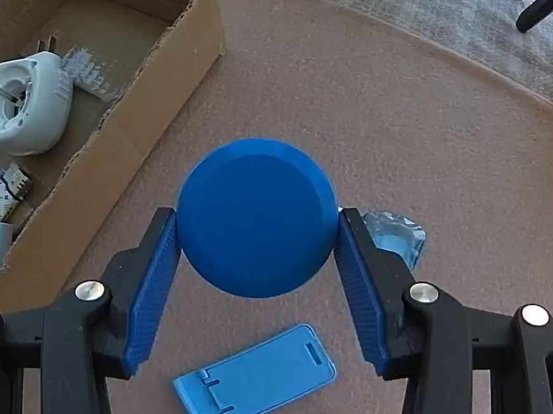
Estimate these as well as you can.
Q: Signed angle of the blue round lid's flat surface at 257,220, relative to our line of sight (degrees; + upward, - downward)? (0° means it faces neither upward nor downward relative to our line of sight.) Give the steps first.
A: Normal (right, down, forward): [0.05, 0.05, -1.00]
Result: -5
